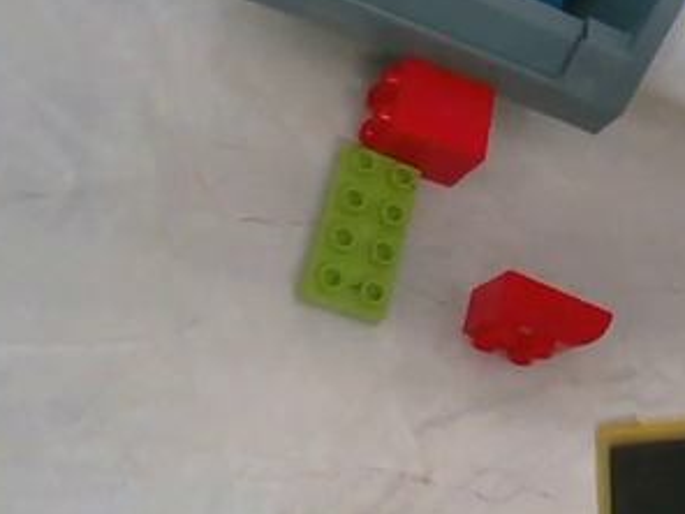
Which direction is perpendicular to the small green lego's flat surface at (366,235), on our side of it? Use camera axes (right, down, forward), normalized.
[0.32, -0.28, -0.90]

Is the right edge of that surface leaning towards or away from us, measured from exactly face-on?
Away

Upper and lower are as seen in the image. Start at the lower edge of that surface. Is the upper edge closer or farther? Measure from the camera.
Farther

